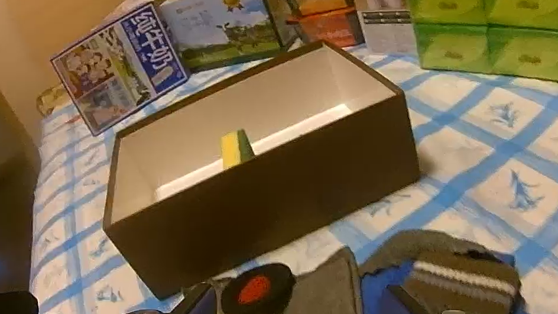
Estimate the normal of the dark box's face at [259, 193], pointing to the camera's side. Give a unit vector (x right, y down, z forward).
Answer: [0.25, 0.45, -0.86]
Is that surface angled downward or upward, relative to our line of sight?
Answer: Downward.
